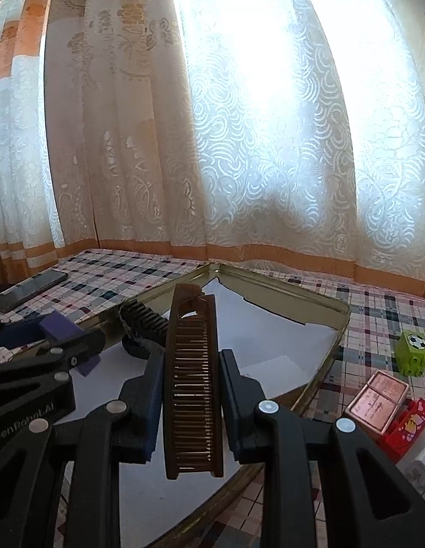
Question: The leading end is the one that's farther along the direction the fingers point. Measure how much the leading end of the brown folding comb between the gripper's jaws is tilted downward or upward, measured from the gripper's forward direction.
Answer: Up by 35°.

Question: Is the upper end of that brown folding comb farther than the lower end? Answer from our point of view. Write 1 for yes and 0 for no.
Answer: 1

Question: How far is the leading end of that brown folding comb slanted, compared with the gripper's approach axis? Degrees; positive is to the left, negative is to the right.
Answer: 0

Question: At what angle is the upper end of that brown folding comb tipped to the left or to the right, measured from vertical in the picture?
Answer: 0°.

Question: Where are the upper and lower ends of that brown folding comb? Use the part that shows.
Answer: (191, 283) and (191, 479)

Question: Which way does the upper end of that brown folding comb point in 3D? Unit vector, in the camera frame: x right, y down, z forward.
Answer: x=-0.06, y=-0.72, z=0.69

